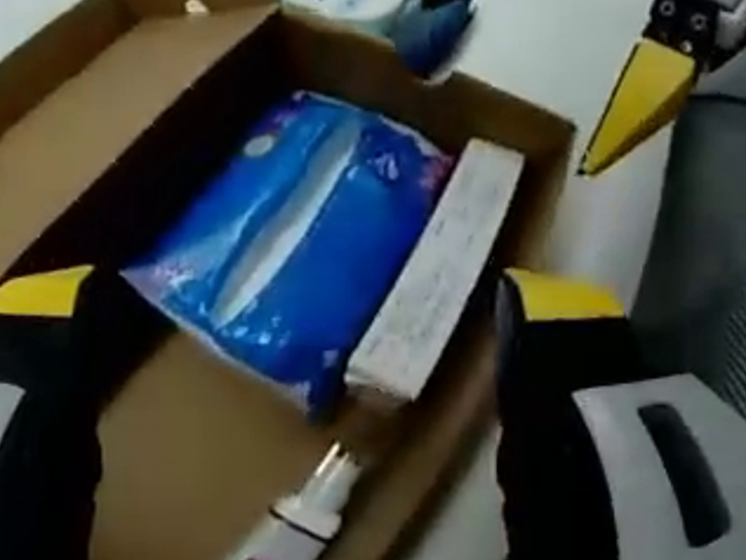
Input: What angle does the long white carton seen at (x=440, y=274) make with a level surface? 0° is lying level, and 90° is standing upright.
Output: 1 degree
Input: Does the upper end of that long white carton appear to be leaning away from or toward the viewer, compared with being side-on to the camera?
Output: away
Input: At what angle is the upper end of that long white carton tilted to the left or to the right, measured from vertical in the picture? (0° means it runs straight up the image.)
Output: 27 degrees right
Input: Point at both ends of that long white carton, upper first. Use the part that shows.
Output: (x=499, y=146) and (x=371, y=397)
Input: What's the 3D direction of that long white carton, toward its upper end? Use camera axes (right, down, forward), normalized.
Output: [0.47, -0.81, 0.34]
